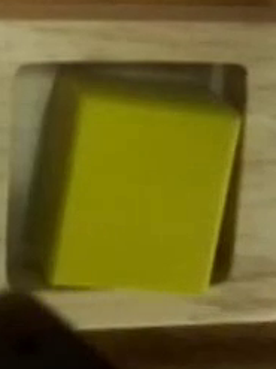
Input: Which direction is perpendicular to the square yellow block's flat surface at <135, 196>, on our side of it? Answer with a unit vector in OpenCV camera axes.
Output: [0.20, 0.33, -0.92]
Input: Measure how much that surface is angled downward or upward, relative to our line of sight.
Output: 20° down
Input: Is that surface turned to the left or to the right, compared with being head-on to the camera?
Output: Right
